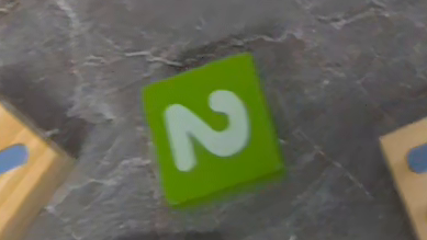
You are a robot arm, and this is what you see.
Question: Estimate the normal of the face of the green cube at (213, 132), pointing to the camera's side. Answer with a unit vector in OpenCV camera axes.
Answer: [-0.22, -0.19, -0.96]

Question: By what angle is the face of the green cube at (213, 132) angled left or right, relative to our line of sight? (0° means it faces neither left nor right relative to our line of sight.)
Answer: 13° left

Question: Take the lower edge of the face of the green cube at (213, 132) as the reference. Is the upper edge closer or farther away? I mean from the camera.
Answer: farther away

